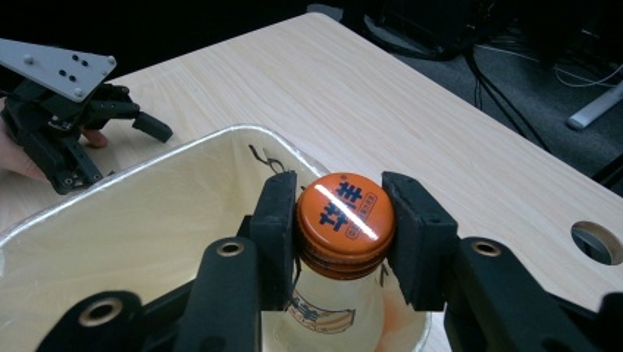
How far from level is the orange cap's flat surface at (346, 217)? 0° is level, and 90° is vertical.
4°
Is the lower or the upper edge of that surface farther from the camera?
the upper edge
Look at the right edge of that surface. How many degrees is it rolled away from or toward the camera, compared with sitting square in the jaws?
3° away from the camera
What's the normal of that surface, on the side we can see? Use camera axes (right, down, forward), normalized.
[0.06, -0.66, -0.75]
